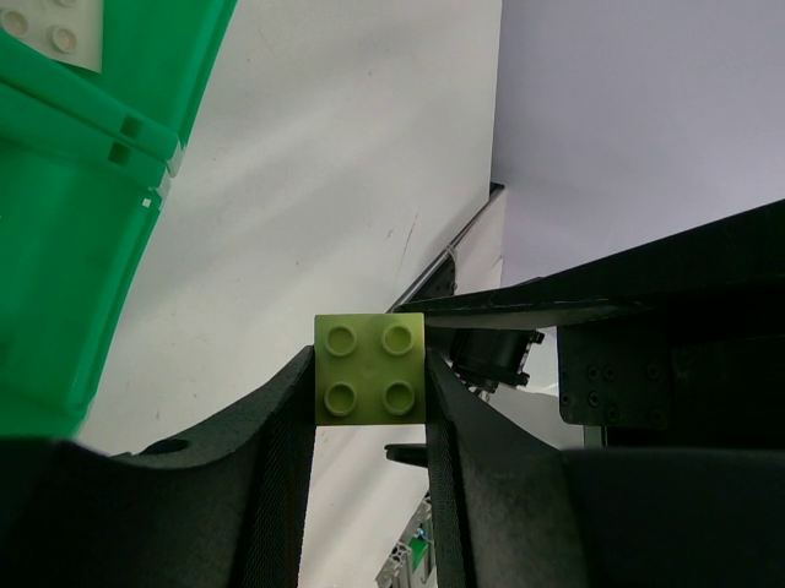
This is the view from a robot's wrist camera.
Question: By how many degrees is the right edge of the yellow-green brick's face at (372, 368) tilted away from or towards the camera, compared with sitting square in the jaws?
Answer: Away from the camera by 4°

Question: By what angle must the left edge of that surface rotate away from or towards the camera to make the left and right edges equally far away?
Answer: Turn it away from the camera by 2°

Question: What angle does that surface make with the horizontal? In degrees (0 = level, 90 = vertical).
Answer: 64°

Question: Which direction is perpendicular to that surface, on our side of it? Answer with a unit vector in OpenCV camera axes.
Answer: (0.07, -0.16, -0.98)

